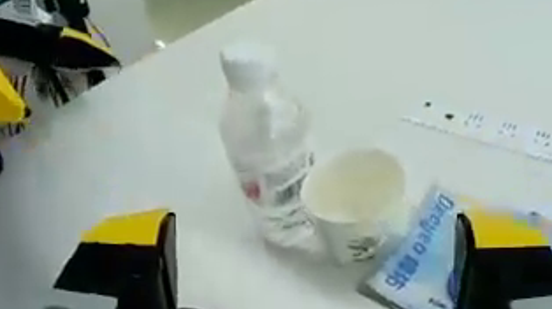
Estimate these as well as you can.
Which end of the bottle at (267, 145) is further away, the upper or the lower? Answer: The lower end
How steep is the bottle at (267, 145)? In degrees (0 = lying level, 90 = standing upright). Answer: 82°
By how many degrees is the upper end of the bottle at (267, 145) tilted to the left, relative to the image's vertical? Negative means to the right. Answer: 13
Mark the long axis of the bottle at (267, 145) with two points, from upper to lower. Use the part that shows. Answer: (246, 41) and (292, 247)
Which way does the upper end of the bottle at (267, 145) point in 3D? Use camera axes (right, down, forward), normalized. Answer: x=-0.17, y=-0.81, z=-0.56
